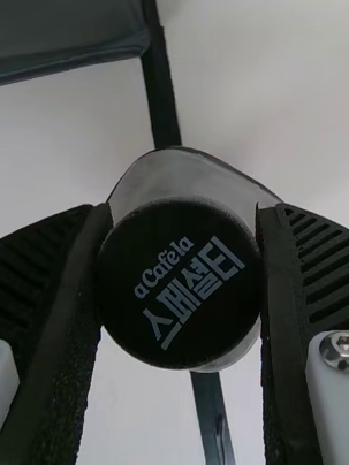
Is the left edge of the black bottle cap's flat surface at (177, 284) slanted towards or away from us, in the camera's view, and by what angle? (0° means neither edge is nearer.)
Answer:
7 deg away from us
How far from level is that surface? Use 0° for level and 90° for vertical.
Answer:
11 deg
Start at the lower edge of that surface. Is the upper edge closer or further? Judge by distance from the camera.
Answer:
closer
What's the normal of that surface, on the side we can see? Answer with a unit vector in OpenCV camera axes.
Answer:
x=-0.13, y=0.18, z=-0.97
